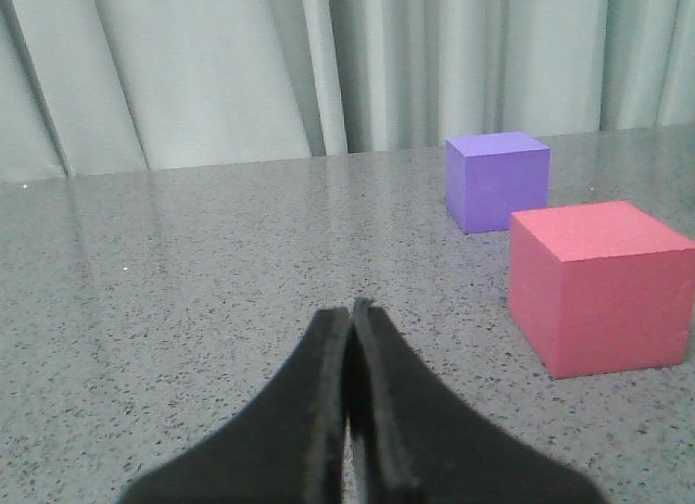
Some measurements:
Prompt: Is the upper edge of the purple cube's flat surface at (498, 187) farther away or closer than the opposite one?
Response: closer

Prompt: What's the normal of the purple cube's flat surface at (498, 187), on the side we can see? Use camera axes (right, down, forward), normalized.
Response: [0.04, 0.43, -0.90]

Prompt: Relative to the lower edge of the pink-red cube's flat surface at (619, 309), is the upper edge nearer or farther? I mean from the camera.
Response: nearer

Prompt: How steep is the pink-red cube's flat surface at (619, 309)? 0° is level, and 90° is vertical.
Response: 90°

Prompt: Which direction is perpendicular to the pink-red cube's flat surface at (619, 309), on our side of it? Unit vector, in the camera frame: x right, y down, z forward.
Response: [0.06, 0.41, -0.91]

